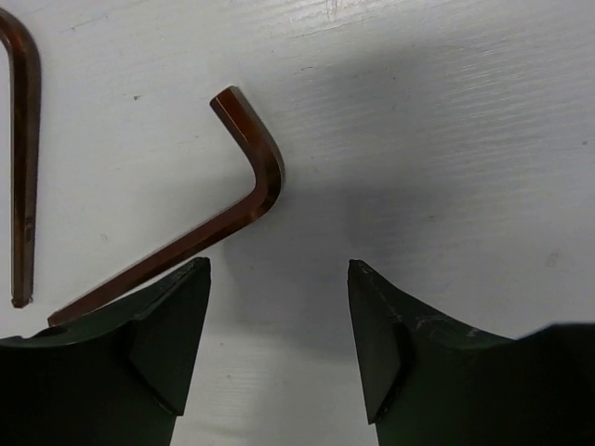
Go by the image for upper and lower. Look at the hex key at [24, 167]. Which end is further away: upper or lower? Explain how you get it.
Ends: upper [26, 16]; lower [22, 307]
Axis, lower to upper (right, down, forward): [0.40, -0.77, -0.50]
Result: Lower.
